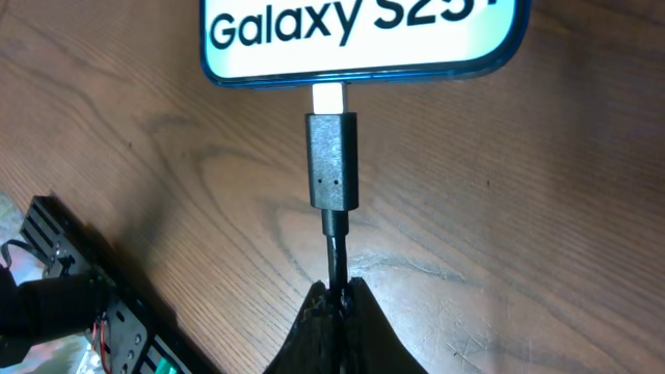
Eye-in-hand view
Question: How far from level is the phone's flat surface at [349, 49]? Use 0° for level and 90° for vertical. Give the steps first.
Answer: Normal (right, down, forward): (-0.36, 0.10, -0.93)
Up: (-0.42, -0.08, -0.90)
Result: 11 degrees.

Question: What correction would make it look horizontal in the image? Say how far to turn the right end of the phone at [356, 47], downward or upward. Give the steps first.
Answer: Ends: right [523, 45]; left [199, 49]
Result: Turn it down by 1 degree.

